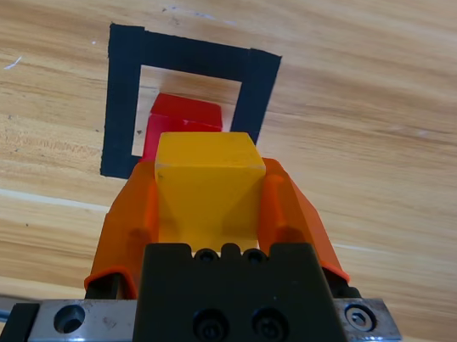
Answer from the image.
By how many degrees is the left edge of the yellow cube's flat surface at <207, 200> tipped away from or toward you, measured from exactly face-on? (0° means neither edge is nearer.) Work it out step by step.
Normal (right, down, forward): [0.08, 0.48, -0.87]
Result: 2° toward.
